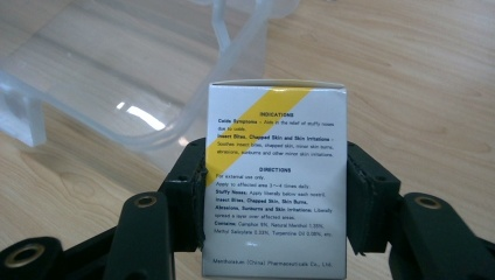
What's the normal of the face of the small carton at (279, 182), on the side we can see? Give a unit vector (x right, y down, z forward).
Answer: [-0.03, -0.10, -0.99]
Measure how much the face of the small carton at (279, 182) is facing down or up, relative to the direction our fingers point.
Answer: 23° up.
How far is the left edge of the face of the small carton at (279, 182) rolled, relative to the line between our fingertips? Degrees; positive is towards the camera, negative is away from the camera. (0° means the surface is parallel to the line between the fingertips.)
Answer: -2
